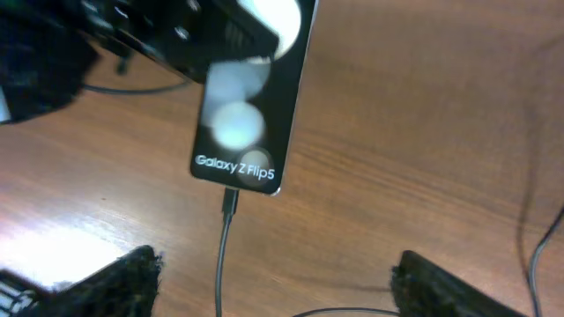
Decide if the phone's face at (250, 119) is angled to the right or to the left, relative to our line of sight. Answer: Left
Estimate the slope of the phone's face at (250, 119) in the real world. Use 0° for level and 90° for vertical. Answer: 12 deg
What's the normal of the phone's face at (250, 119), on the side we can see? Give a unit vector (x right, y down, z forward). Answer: x=-0.21, y=-0.02, z=-0.98
